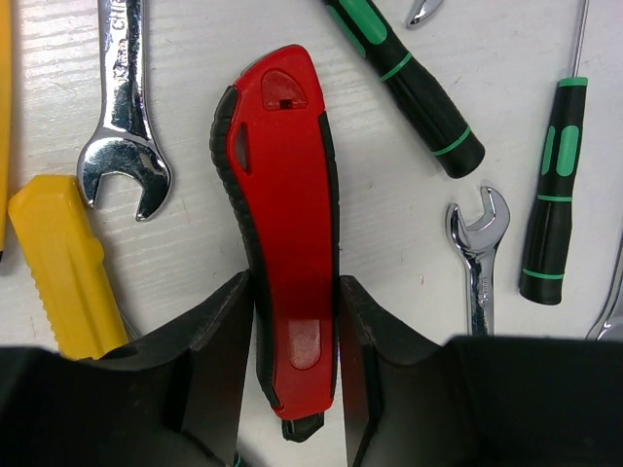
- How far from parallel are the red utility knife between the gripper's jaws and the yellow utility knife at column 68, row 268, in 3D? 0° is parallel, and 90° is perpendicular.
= 8 degrees
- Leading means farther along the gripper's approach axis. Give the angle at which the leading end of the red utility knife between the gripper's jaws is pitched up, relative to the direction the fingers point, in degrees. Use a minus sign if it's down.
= 59
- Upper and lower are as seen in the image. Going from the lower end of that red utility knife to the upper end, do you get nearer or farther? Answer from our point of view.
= Nearer
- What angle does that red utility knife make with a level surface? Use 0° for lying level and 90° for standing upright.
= 1 degree
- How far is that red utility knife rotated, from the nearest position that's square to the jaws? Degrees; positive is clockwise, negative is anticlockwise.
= -5
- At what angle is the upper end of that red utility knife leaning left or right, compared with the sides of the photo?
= 5 degrees left
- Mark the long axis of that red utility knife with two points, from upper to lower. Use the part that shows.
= column 270, row 47 and column 305, row 440
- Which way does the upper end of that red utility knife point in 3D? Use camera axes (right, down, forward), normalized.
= [-0.06, -0.95, -0.31]
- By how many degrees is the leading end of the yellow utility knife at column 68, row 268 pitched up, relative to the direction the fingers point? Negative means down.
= 55
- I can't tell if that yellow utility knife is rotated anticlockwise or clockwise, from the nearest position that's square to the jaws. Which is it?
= Anticlockwise
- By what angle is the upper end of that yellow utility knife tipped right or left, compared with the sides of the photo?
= 20 degrees left
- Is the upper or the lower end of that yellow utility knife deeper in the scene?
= Lower
